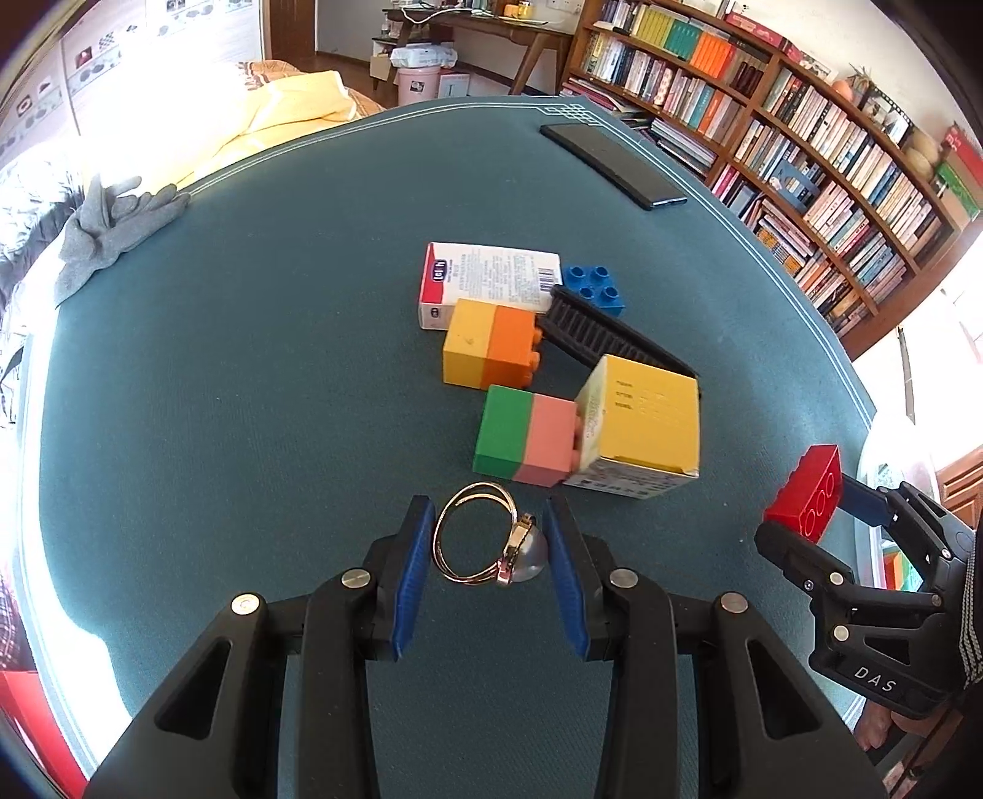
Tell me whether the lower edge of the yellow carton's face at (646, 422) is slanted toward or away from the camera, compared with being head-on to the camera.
toward the camera
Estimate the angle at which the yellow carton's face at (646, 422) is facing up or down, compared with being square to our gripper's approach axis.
up by 36 deg
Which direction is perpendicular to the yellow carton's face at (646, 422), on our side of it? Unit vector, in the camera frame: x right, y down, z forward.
x=0.07, y=-0.37, z=-0.92
